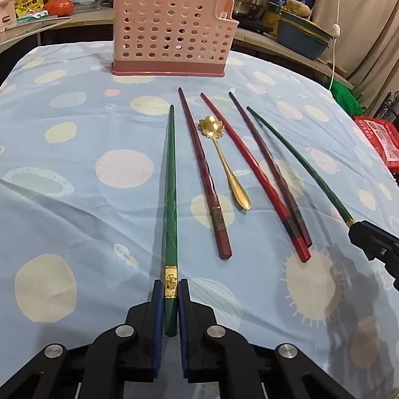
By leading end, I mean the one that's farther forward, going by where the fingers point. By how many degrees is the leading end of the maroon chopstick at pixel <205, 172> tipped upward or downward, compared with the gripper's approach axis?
44° upward
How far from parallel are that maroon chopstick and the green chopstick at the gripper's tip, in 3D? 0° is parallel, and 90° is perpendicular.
8°
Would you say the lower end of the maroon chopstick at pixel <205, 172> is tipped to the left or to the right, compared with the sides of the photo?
to the right
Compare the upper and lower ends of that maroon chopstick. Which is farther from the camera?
the upper end
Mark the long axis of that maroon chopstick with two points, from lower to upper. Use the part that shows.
<226, 259> and <179, 87>
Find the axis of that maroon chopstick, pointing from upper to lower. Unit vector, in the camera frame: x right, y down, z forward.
x=0.17, y=0.80, z=-0.58
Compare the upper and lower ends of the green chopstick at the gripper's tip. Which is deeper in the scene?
the upper end
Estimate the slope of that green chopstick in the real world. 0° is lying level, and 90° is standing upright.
6°
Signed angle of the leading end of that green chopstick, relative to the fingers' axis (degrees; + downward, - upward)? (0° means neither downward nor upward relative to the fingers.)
-39
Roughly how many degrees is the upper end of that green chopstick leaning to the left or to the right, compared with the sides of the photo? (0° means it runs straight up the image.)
0°
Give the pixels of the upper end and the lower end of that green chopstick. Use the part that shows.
<171, 105> and <170, 336>
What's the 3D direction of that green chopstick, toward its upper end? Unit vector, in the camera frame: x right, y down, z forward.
x=-0.07, y=-0.74, z=0.67
